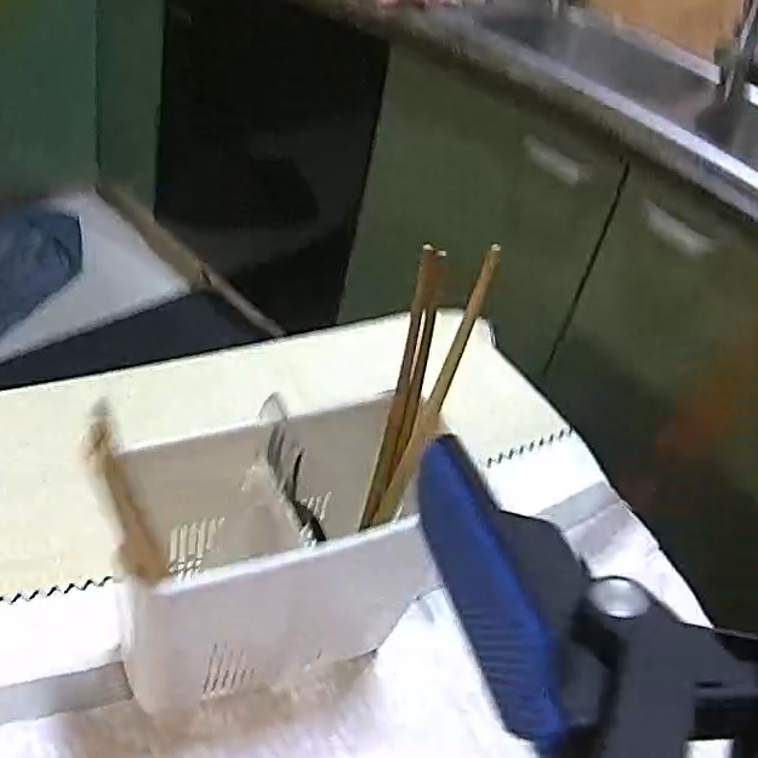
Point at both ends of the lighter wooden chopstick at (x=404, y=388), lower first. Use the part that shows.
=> (x=366, y=529) and (x=436, y=245)
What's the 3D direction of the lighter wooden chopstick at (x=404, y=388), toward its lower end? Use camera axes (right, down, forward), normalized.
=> [-0.20, 0.89, 0.41]
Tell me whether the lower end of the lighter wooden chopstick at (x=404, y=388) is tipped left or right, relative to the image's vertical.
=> left
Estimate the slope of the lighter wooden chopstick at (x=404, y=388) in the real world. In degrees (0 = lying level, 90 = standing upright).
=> 71 degrees
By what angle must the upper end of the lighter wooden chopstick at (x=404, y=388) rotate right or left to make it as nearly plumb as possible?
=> turn it right by 5 degrees
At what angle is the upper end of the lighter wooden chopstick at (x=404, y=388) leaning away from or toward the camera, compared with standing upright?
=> away by 18 degrees
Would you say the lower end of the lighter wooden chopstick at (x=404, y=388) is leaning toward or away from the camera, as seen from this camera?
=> away
